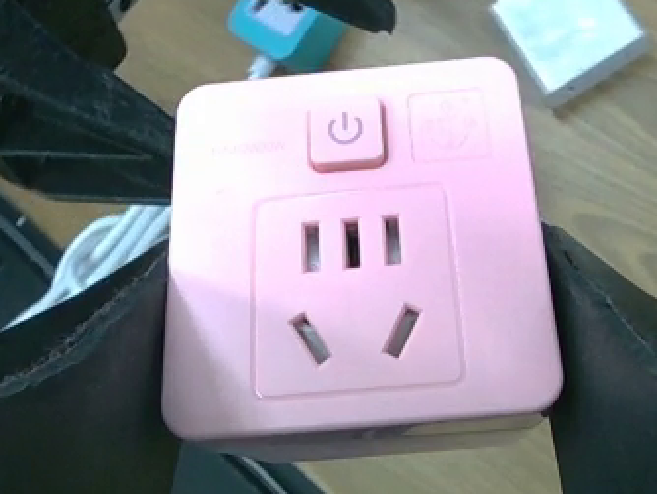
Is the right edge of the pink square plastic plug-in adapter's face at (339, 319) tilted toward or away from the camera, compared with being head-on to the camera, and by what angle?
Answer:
7 deg toward
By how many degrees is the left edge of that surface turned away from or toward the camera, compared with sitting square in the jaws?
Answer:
2 deg away
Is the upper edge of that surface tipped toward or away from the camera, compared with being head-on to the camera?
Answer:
away
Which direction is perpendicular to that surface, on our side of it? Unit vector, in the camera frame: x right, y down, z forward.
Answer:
(-0.13, -0.24, -0.96)
